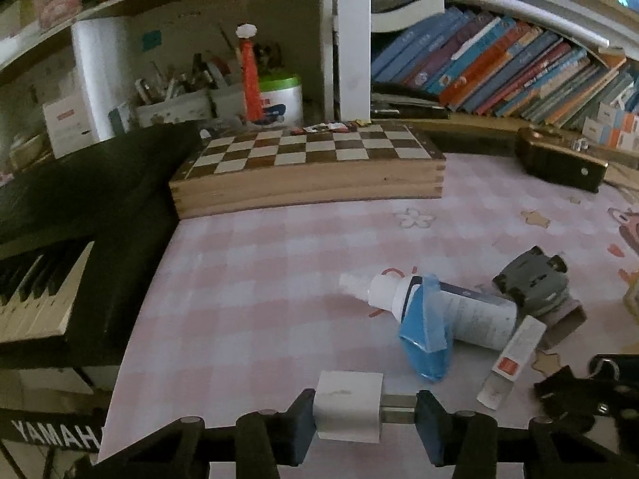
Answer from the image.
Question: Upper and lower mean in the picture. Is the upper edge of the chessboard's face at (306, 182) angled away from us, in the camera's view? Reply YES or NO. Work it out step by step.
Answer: Normal (right, down, forward): (0.02, 0.46, -0.89)
Result: NO

